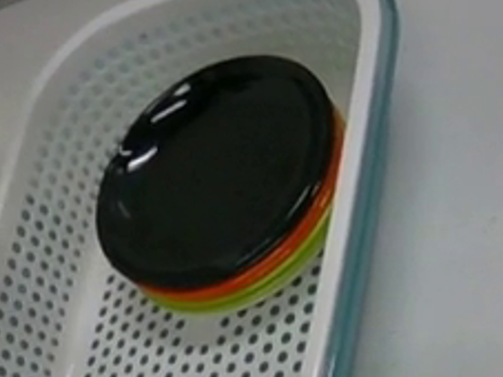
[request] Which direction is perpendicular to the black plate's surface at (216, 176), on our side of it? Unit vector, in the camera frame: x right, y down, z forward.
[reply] [-0.44, -0.53, -0.73]
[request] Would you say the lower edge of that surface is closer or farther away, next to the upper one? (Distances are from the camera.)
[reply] Closer.
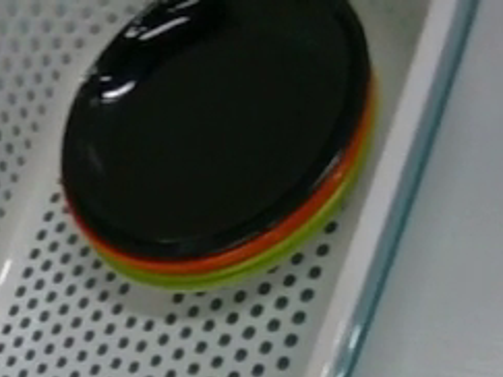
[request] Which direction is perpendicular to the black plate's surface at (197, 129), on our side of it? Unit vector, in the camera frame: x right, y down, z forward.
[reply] [-0.23, -0.50, -0.83]
